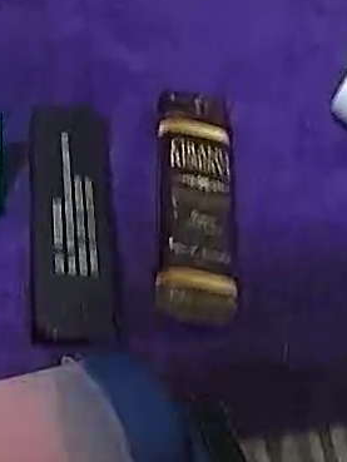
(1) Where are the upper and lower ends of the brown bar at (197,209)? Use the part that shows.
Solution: (192,93) and (200,326)
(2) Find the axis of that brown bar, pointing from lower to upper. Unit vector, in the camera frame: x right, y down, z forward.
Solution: [-0.01, -0.81, 0.59]
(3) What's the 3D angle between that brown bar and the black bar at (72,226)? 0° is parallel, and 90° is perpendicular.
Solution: 6 degrees.
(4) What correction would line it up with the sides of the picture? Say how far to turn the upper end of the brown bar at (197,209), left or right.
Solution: Turn it 2 degrees right.
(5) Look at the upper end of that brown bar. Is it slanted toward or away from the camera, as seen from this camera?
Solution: Away.
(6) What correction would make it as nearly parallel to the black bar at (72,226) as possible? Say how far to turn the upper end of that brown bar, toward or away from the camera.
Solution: Turn it 1 degree toward the camera.
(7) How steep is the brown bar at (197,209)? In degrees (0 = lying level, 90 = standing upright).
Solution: 1 degree.
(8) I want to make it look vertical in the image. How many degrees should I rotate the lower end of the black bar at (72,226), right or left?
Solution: Turn it 2 degrees left.
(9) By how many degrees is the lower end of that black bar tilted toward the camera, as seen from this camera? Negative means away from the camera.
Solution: 37
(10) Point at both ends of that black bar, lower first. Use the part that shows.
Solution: (76,347) and (68,106)
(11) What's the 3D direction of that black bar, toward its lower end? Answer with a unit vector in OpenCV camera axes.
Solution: [0.10, 0.81, -0.58]
